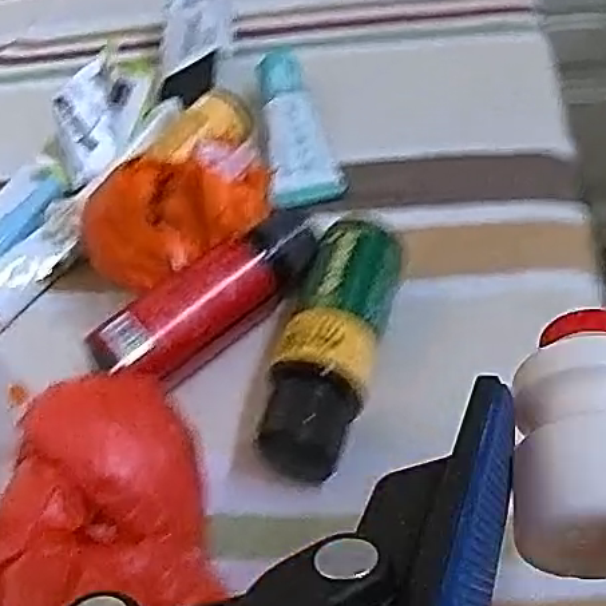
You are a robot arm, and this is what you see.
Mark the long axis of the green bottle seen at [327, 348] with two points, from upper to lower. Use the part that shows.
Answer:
[369, 219] and [289, 478]
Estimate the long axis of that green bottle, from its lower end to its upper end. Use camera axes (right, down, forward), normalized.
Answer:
[0.29, -0.77, 0.58]
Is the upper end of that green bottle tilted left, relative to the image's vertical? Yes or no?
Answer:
no
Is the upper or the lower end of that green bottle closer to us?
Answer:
the lower end
